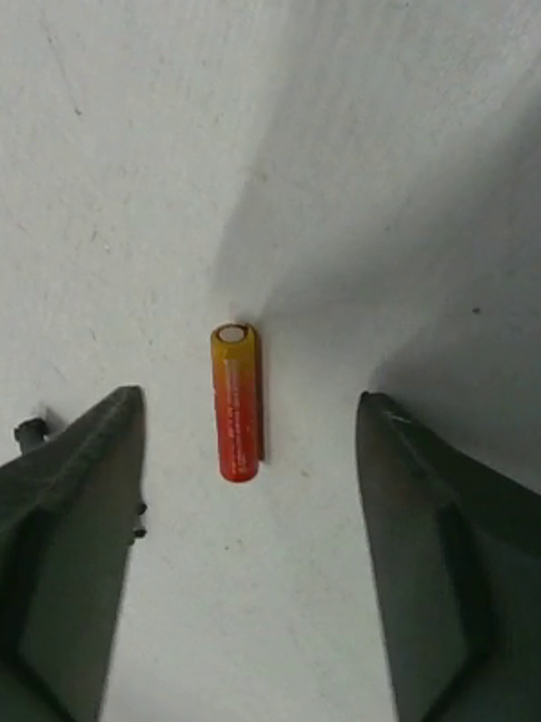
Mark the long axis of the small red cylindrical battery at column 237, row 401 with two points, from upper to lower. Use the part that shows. column 233, row 323 and column 242, row 481
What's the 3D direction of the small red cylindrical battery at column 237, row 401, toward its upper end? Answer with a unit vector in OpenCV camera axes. [-0.02, -0.82, -0.58]
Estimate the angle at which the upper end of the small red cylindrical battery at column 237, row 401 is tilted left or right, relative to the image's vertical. Left by 3 deg.
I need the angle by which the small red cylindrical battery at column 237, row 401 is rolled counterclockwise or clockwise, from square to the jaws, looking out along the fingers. Counterclockwise by 2 deg.
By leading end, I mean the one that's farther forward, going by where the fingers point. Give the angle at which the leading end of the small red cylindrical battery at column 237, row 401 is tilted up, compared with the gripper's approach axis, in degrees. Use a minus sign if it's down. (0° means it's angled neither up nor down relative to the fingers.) 72
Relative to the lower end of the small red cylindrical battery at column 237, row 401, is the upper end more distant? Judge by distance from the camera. No.
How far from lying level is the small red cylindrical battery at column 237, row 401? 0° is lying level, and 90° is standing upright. 0 deg.
